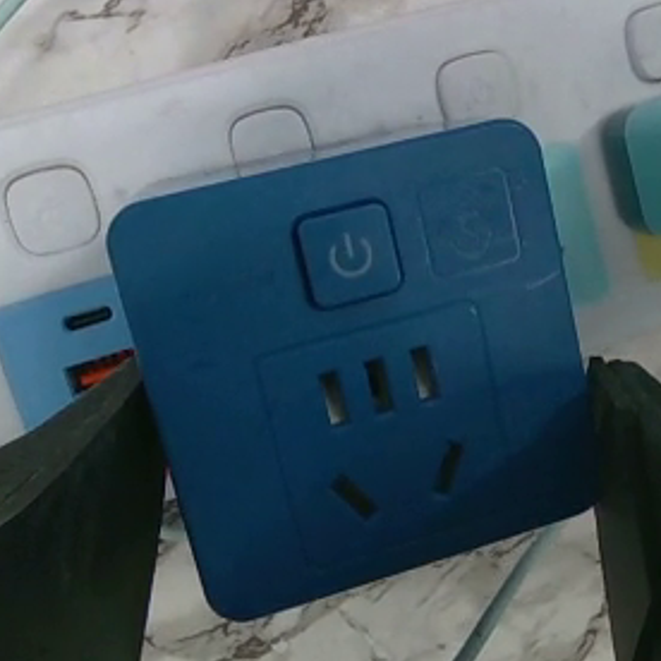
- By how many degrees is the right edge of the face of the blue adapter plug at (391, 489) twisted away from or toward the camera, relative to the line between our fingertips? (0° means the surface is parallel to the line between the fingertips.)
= away from the camera by 12 degrees
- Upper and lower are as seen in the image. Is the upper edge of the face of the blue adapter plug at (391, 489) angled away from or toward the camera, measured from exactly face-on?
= toward the camera
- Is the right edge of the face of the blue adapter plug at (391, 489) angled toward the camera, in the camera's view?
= no
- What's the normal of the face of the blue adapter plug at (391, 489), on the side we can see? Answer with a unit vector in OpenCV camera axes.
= x=0.11, y=0.13, z=-0.99
